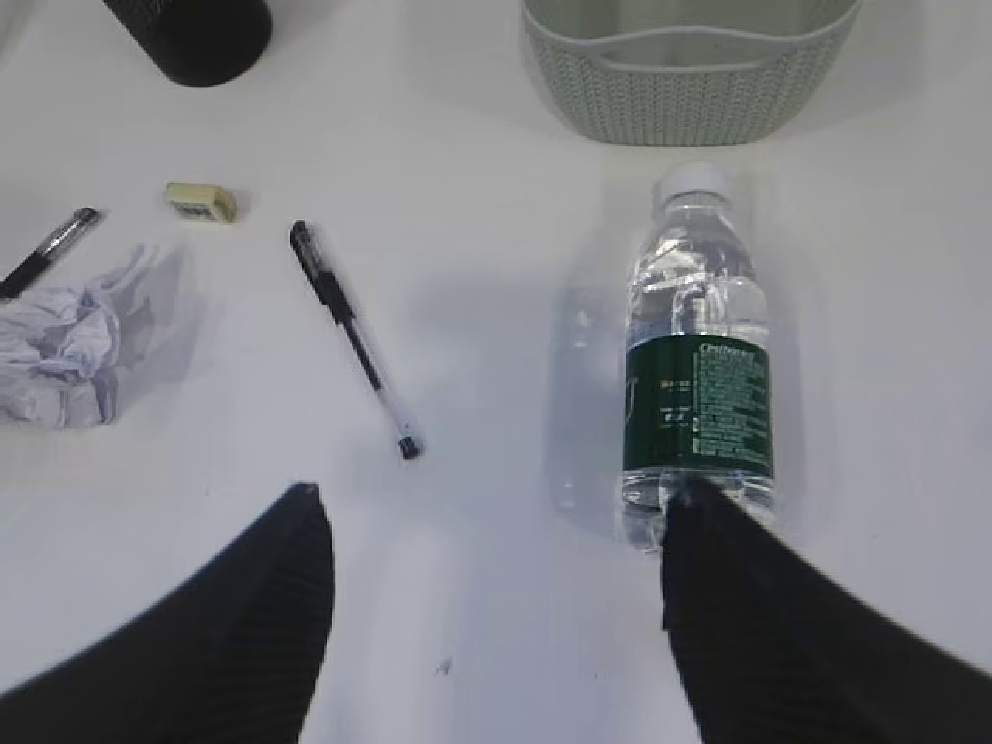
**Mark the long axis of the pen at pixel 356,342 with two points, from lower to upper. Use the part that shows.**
417,457 and 293,224

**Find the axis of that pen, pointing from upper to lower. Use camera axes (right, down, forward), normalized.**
x=0.49, y=0.82, z=-0.30

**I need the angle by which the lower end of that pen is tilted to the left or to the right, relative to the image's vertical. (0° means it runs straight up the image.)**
to the right by 28 degrees

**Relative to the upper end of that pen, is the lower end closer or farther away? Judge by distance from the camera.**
closer

